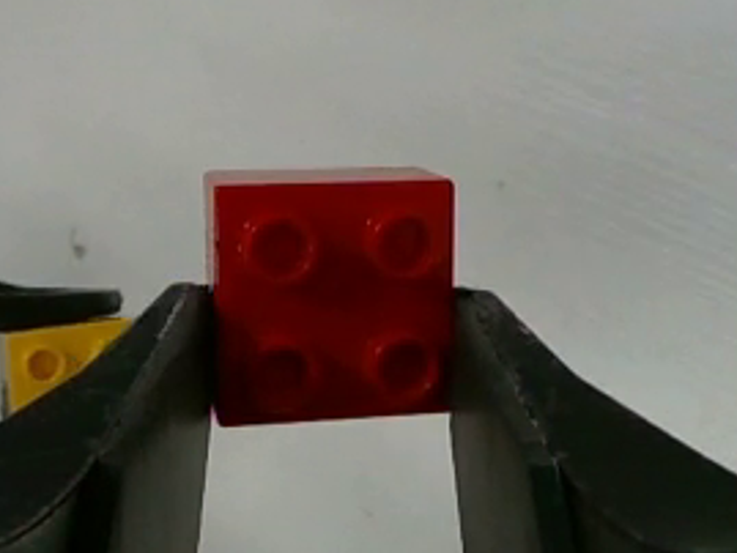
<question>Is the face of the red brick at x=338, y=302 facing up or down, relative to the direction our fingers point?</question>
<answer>Up.</answer>
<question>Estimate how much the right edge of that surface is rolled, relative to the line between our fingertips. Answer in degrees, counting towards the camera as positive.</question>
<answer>-6</answer>
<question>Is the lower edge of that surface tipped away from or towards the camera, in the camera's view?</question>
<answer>Away.</answer>
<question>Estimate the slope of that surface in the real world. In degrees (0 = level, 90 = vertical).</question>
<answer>47°.</answer>
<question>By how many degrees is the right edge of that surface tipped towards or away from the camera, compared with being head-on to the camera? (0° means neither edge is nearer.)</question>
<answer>5° away.</answer>
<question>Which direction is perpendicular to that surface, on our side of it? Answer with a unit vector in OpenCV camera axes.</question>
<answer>x=0.12, y=0.19, z=-0.97</answer>
